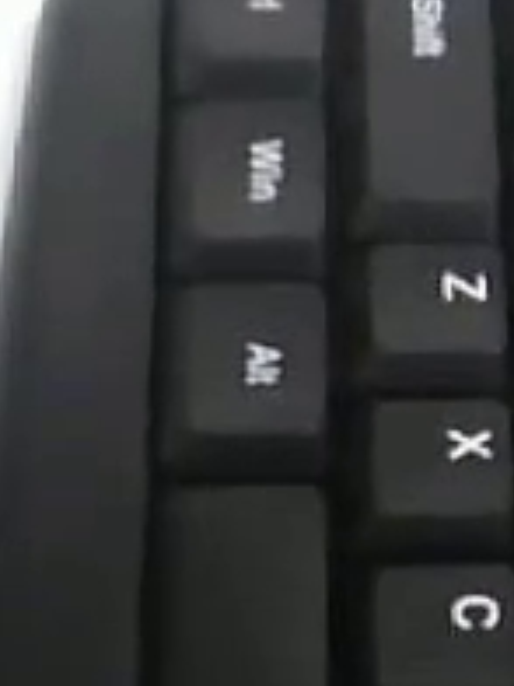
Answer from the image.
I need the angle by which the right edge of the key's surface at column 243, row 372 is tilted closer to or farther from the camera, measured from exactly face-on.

10 degrees closer to the camera.

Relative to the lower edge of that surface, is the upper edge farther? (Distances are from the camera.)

Yes.

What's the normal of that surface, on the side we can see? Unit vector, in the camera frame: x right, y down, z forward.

x=-0.14, y=-0.52, z=-0.84

